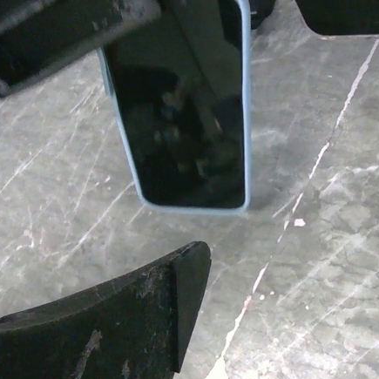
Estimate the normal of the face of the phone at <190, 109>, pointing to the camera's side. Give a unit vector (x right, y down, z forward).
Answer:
[-0.31, 0.56, -0.77]
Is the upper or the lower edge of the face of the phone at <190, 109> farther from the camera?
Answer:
Lower.
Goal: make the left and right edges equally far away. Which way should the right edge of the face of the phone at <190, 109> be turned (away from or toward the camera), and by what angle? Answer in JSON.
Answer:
{"turn": "away", "degrees": 20}
